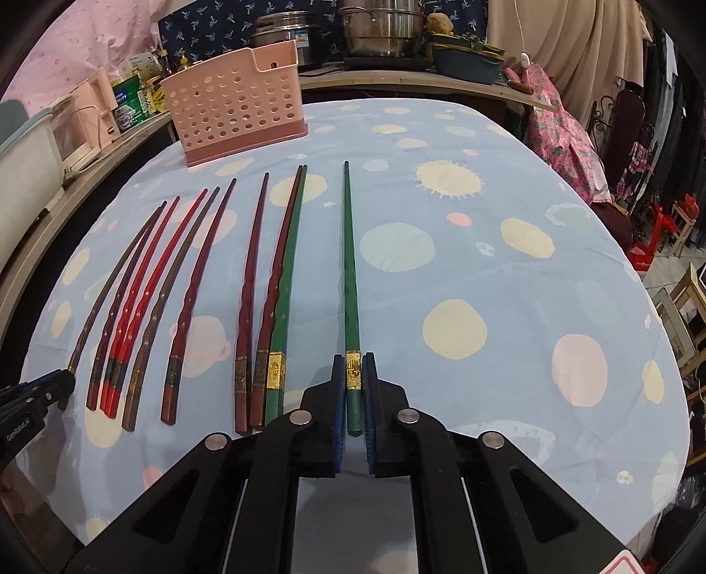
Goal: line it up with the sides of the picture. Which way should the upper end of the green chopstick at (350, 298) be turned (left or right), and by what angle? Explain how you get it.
Ends: upper (346, 161); lower (355, 436)
Result: Turn it right by 2°.
